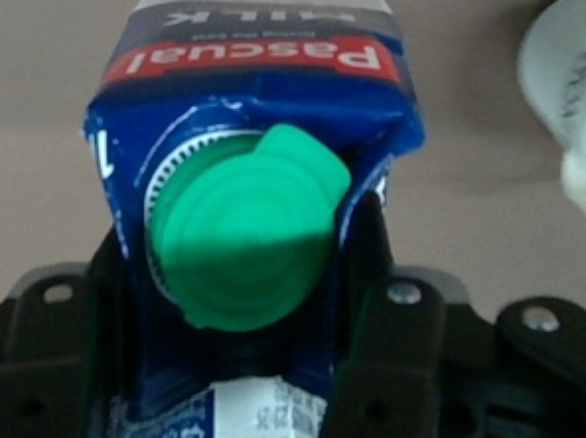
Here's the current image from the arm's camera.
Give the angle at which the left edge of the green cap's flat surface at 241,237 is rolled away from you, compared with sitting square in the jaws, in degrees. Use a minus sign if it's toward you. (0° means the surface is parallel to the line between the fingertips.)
-9
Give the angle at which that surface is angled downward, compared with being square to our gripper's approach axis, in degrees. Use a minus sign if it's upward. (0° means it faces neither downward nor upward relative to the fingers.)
-3
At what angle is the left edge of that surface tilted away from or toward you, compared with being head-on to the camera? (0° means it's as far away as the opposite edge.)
toward by 5 degrees
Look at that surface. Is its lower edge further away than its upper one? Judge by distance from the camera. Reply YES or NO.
YES
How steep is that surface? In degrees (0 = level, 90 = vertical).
12 degrees
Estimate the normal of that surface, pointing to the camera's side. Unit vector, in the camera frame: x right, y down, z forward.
(0.15, 0.34, -0.93)
